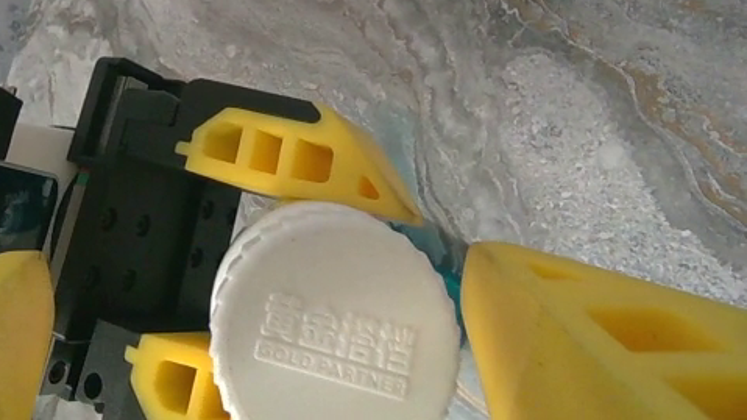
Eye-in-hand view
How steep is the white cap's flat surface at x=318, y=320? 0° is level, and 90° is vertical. 39 degrees
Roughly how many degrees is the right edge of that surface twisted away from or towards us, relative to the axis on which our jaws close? 4 degrees towards
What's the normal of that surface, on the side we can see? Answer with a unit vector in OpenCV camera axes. x=0.11, y=0.03, z=-0.99
